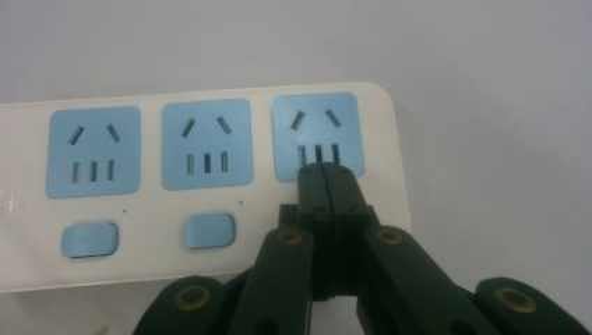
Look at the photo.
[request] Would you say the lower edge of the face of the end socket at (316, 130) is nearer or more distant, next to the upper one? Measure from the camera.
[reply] Nearer
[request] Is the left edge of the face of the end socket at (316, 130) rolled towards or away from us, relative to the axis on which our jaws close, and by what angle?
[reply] 2° towards
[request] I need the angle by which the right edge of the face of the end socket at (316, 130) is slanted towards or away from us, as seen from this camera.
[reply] 7° away
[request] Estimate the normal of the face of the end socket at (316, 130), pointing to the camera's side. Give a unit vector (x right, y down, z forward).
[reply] (0.05, -0.19, -0.98)
